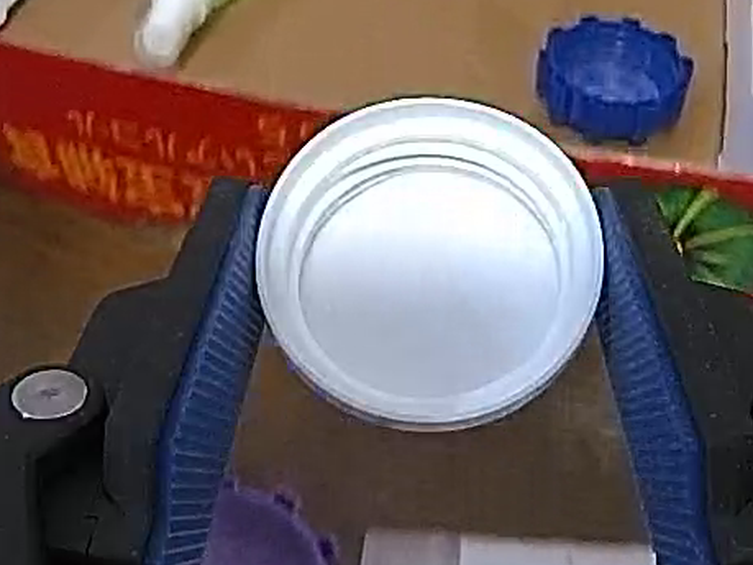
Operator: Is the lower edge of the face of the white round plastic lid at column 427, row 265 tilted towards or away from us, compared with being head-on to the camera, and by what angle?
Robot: Towards by 18 deg
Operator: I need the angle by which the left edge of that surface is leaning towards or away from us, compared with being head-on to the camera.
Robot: Away by 2 deg
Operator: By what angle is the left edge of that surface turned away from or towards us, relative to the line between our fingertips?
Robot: Away by 2 deg
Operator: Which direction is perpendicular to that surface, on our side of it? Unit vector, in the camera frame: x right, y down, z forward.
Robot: (-0.08, -0.29, -0.95)
